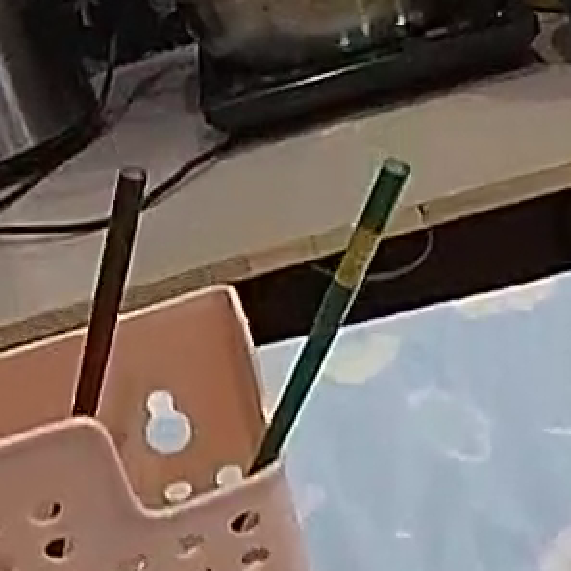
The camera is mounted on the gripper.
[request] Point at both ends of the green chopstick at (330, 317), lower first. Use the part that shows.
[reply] (256, 474) and (400, 159)
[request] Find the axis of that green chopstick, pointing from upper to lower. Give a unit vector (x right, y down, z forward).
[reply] (-0.32, 0.75, 0.58)
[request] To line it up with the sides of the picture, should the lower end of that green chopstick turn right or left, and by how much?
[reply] turn it right by 25 deg
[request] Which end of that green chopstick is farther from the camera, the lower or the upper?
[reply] lower
